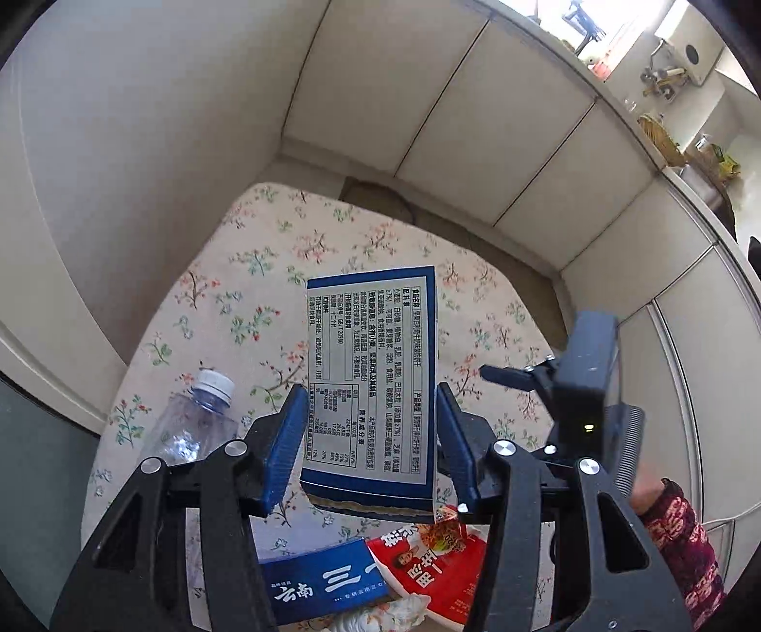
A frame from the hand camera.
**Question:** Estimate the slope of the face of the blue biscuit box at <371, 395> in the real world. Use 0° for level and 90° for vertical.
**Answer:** 42 degrees

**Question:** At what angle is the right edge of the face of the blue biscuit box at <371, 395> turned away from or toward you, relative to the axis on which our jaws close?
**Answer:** 17 degrees toward me

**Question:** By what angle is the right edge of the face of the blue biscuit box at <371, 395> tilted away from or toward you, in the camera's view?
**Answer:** 16 degrees toward me

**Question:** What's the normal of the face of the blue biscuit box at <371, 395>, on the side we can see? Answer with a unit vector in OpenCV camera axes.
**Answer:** [-0.25, -0.24, -0.94]

